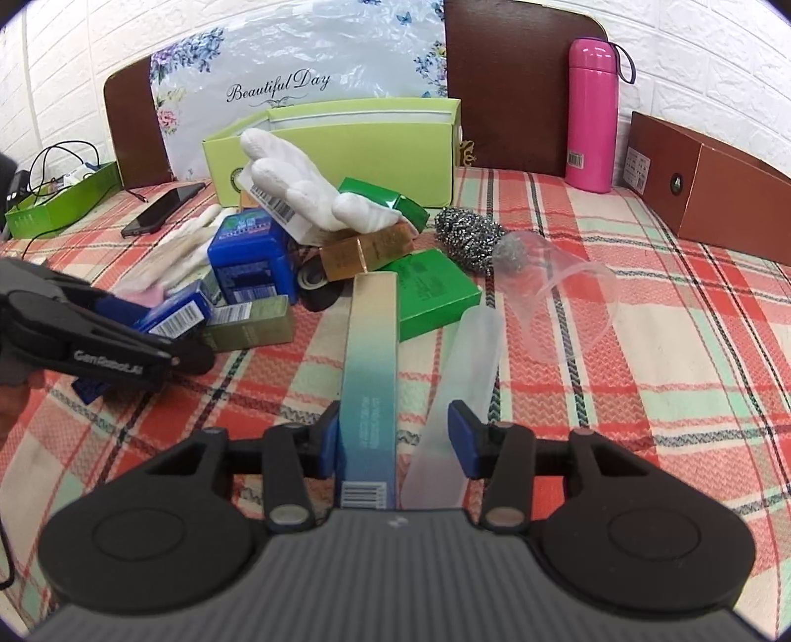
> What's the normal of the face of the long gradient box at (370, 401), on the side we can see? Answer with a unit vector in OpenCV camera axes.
(-0.01, -0.64, -0.77)
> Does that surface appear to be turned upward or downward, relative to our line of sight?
upward
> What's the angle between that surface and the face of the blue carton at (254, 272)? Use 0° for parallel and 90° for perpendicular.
81 degrees
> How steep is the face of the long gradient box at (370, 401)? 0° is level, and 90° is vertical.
8 degrees
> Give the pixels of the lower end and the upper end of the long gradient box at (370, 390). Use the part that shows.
(366, 508) and (376, 271)
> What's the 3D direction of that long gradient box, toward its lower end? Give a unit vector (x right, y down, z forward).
(0.00, 0.77, -0.64)
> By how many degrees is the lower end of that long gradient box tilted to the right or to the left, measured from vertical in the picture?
to the left by 2 degrees
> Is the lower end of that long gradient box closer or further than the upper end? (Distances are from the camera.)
closer
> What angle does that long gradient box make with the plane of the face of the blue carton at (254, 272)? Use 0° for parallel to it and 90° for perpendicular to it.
78 degrees
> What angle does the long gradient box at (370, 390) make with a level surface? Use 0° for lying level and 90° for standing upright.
8 degrees
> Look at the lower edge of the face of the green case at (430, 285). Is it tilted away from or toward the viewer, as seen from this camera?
toward the viewer
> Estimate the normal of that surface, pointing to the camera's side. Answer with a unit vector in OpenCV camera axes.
(-0.03, -0.70, -0.71)
